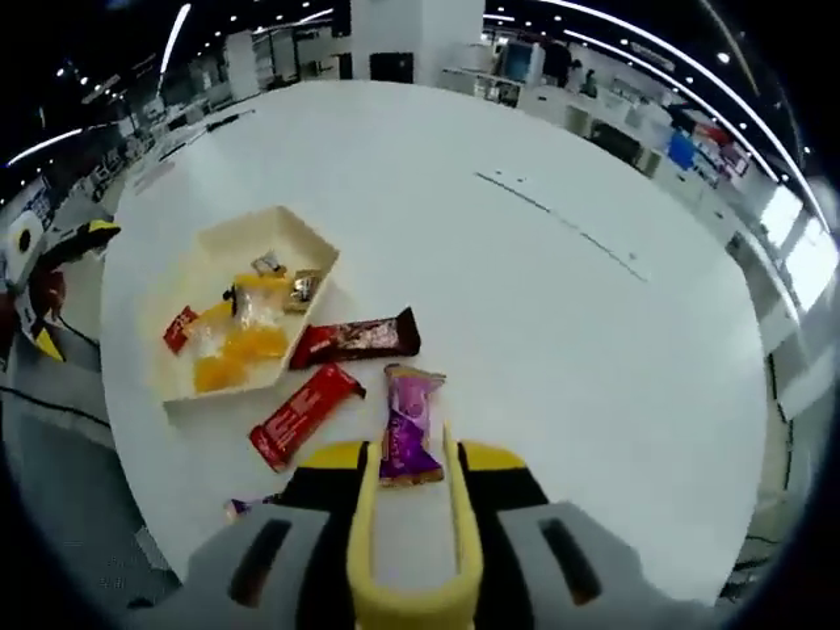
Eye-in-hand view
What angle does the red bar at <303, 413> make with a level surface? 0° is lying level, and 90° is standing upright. 2 deg
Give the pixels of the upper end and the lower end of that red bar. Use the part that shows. <346, 369> and <260, 457>
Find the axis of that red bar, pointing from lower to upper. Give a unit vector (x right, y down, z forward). [0.63, -0.64, 0.44]
